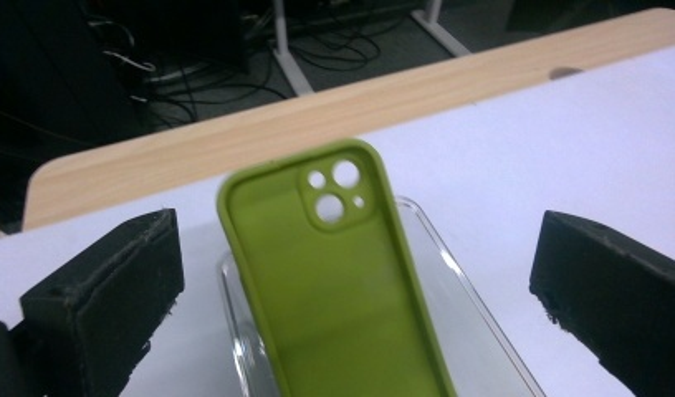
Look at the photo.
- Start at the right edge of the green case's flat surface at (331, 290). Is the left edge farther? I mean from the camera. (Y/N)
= N
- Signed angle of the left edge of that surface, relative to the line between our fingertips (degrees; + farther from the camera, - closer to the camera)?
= -9
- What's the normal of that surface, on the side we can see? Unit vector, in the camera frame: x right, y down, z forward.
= [0.19, -0.08, -0.98]
